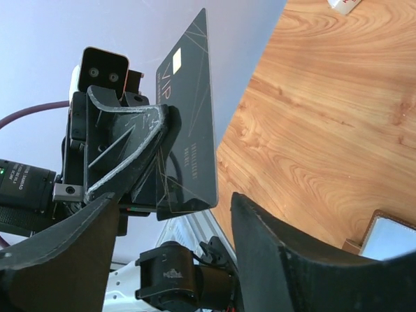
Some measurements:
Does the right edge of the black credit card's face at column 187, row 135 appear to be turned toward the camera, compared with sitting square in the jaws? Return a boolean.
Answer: true
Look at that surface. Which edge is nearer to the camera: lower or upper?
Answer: lower
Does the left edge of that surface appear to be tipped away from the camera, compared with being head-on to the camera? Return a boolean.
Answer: true
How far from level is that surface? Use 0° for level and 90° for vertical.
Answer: 11°
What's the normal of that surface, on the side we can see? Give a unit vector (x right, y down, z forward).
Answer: x=-0.84, y=-0.11, z=-0.54
